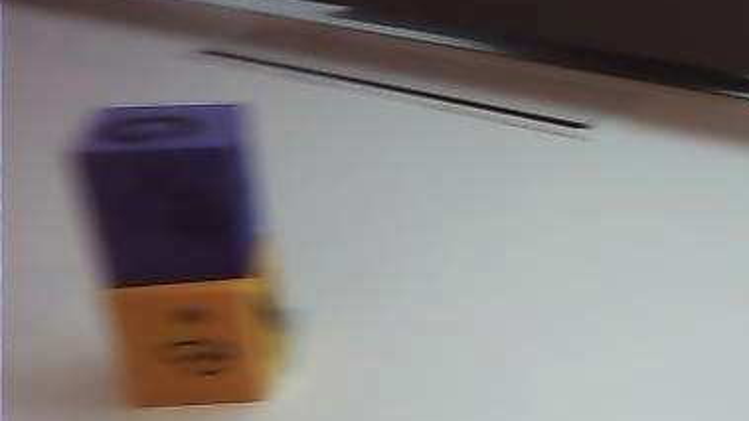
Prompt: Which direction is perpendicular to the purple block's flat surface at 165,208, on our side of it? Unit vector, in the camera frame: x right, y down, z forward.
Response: [0.05, 0.37, -0.93]

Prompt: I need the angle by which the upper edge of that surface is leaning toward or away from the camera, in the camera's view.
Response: Toward by 23 degrees

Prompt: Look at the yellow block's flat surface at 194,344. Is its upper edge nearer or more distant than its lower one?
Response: Nearer

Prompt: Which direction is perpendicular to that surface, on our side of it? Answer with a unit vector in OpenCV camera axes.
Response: [-0.05, 0.34, -0.94]

